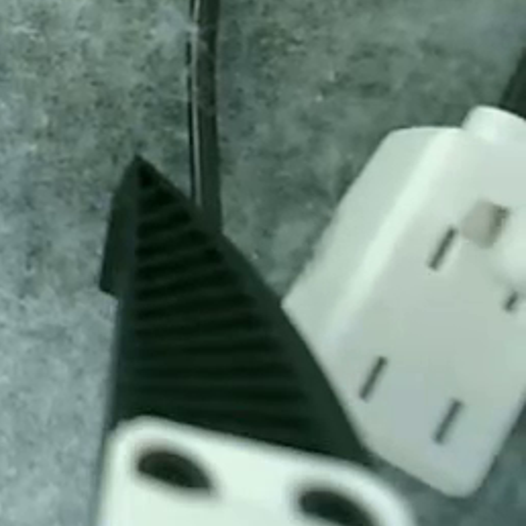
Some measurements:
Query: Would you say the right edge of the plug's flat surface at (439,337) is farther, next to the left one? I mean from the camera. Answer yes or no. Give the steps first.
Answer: Normal (right, down, forward): x=0.22, y=0.11, z=-0.97
Result: yes
